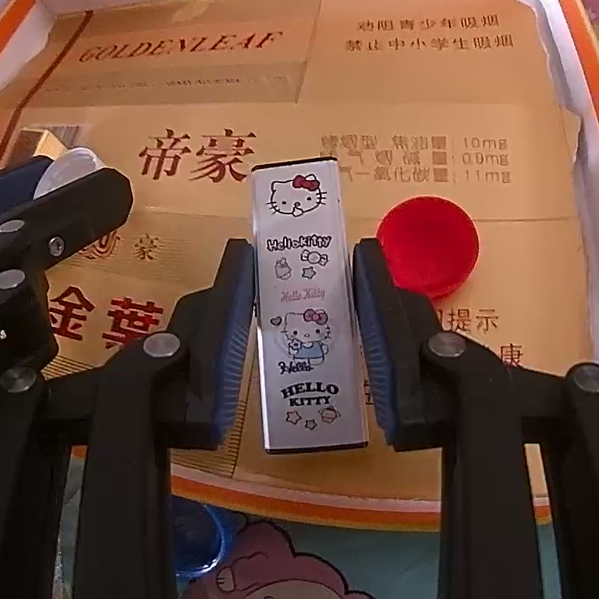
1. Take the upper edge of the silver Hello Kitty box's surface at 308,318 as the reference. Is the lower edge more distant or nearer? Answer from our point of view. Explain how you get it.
Normal (right, down, forward): x=-0.12, y=-0.20, z=-0.97
Result: nearer
